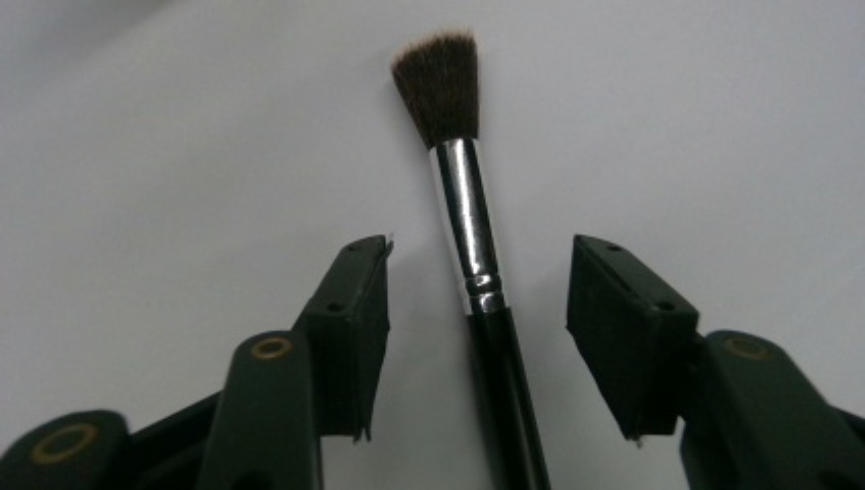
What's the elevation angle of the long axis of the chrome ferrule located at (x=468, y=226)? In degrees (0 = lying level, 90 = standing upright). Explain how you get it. Ends: upper (x=451, y=140); lower (x=484, y=312)
Axis, lower to upper (right, down, forward): (-0.18, -0.97, 0.15)
Up: (-0.01, -0.16, -0.99)
Result: 0°
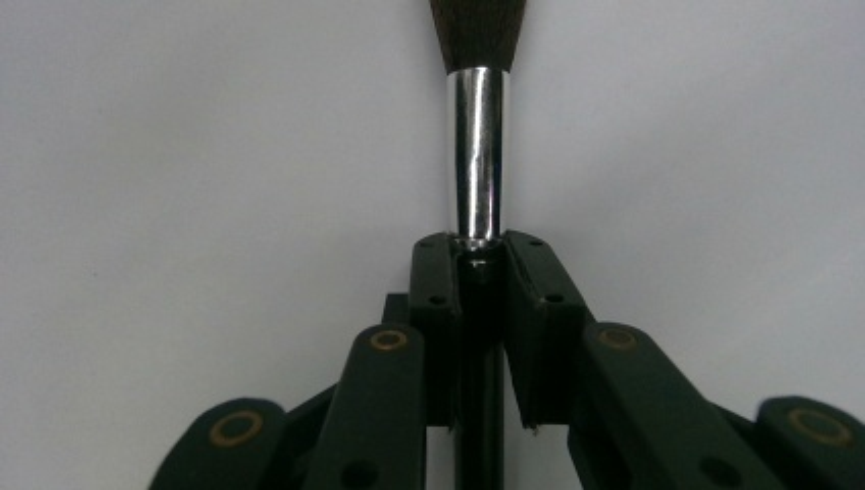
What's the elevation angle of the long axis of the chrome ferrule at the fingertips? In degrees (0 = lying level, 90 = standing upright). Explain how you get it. Ends: upper (x=480, y=68); lower (x=474, y=250)
Axis, lower to upper (right, down, forward): (0.02, -0.99, -0.17)
Up: (-0.03, 0.04, -1.00)
Result: 7°
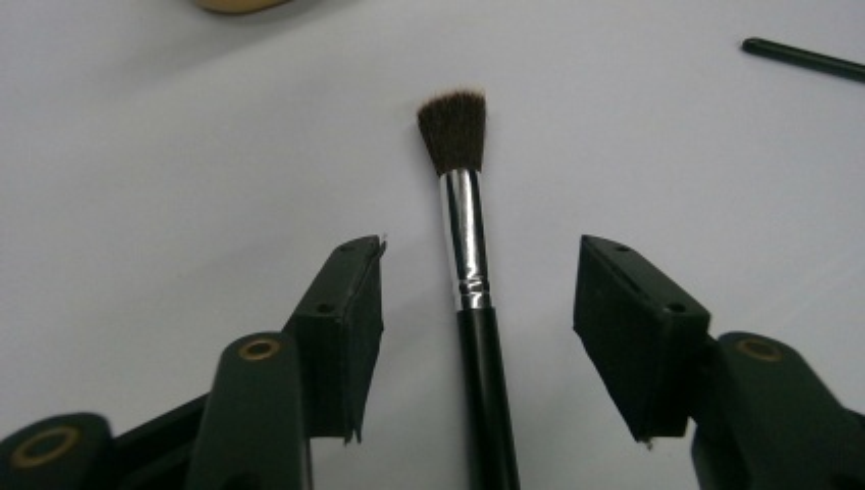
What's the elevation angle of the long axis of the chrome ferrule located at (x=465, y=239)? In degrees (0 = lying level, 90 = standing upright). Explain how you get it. Ends: upper (x=457, y=169); lower (x=474, y=308)
Axis, lower to upper (right, down, forward): (-0.08, -0.94, 0.34)
Up: (0.05, -0.36, -0.93)
Result: 1°
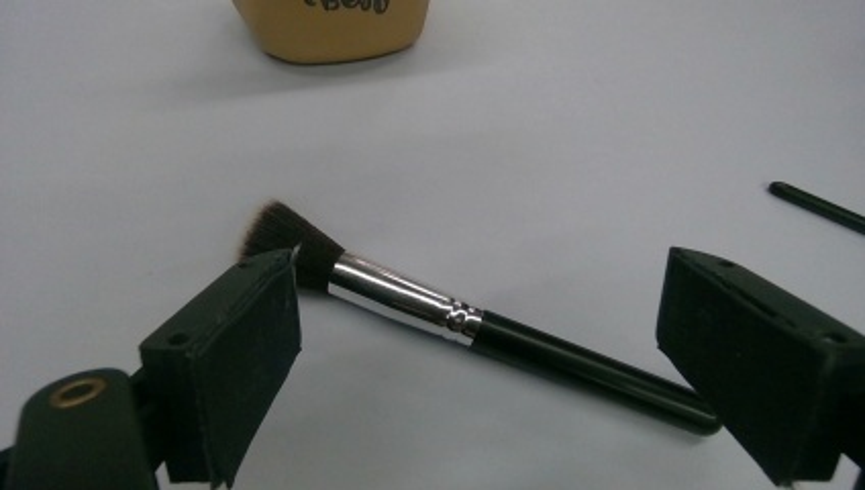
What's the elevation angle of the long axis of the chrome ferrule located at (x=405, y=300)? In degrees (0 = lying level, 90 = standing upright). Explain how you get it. Ends: right (x=478, y=329); left (x=332, y=270)
Axis, left to right (right, down, forward): (0.93, 0.36, -0.11)
Up: (0.11, -0.54, -0.84)
Result: 0°
